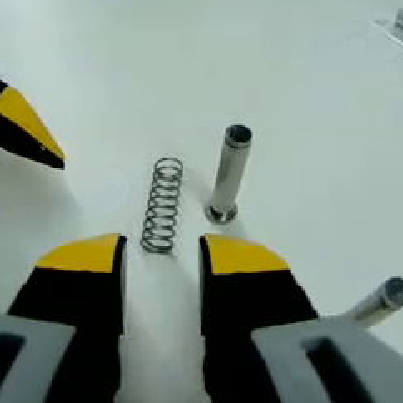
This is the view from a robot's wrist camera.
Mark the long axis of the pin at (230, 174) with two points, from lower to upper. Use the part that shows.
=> (217, 223) and (241, 124)
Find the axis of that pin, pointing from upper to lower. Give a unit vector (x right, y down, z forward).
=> [-0.09, 0.57, 0.82]
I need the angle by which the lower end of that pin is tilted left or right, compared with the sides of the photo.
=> 13 degrees left
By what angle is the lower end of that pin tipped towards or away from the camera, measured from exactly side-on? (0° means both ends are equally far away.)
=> 51 degrees away from the camera
